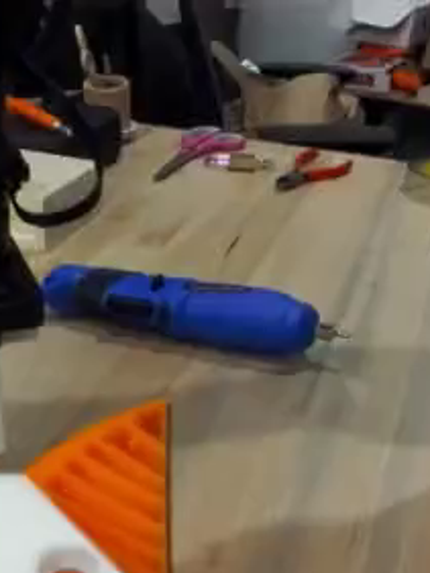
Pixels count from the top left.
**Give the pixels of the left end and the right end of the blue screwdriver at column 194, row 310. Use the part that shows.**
column 43, row 283 and column 347, row 337

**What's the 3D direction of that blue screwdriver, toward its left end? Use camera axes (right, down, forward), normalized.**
(-0.96, -0.16, 0.25)

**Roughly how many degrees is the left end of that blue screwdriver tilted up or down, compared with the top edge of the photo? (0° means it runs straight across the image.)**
up by 10 degrees

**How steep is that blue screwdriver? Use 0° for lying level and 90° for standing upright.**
2 degrees

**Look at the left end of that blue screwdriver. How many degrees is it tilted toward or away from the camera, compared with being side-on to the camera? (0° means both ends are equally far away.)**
away by 16 degrees

